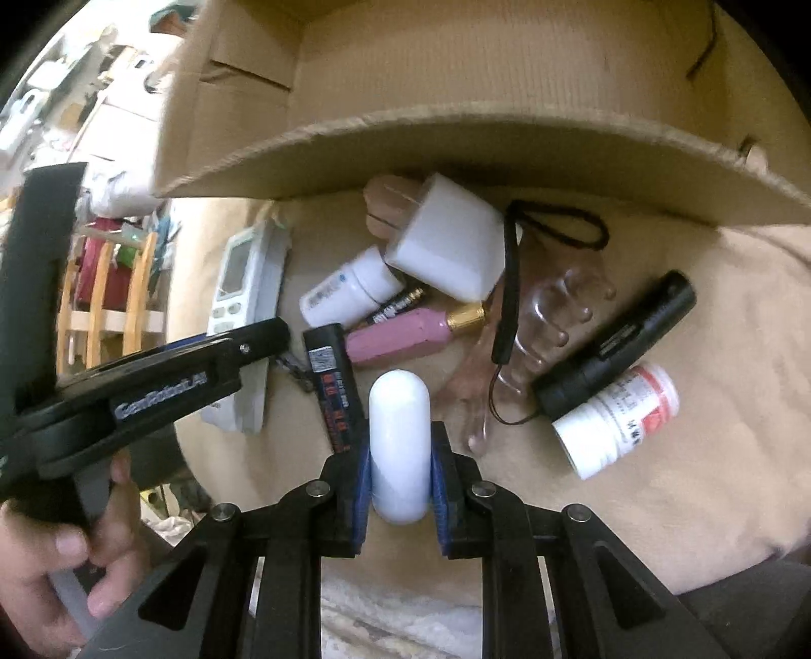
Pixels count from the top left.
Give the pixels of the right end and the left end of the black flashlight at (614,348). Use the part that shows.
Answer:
(688,277) and (531,413)
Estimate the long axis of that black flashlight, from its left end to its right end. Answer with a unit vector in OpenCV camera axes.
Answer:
(0.76, -0.61, -0.23)
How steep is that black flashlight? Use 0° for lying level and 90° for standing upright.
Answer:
1 deg
